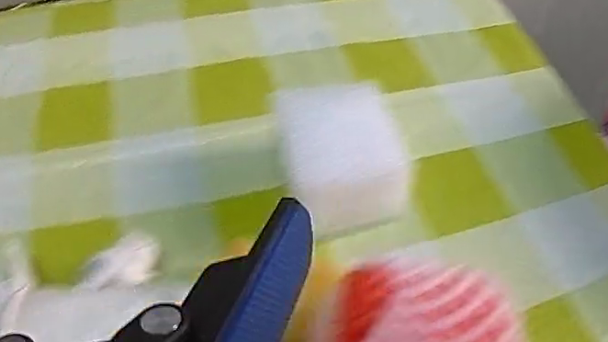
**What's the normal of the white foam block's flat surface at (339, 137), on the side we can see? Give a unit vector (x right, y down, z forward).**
(0.01, -0.59, -0.81)

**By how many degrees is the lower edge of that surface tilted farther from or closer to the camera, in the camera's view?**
Closer to the camera by 40 degrees.

